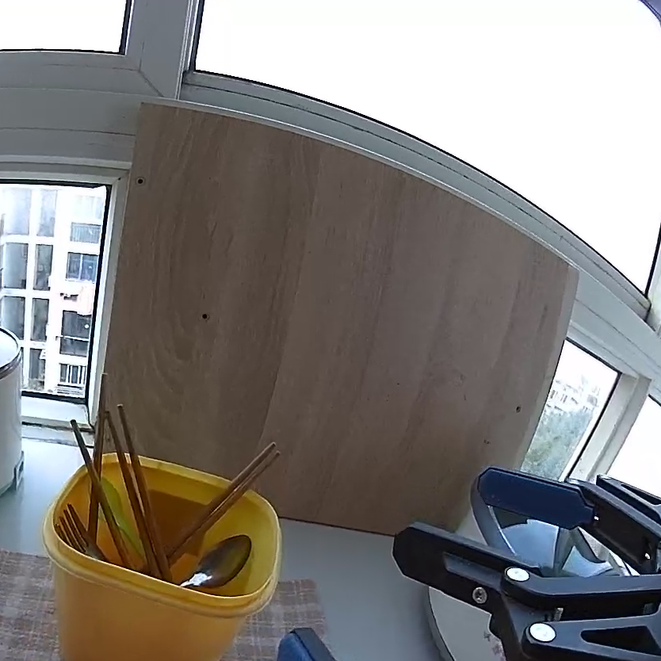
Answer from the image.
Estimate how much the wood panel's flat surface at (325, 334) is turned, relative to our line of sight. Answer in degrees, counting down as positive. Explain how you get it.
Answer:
Normal (right, down, forward): (0.32, 0.18, -0.93)
Result: 12
